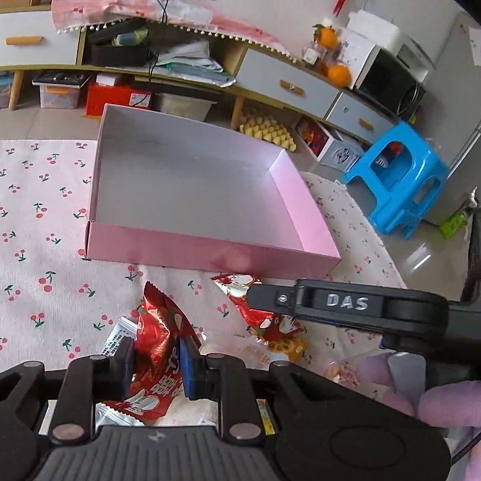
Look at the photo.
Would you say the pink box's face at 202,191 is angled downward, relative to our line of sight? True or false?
false
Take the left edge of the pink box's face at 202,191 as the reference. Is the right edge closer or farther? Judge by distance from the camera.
farther
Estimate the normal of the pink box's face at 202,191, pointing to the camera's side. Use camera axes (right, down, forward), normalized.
x=0.46, y=-0.60, z=-0.66
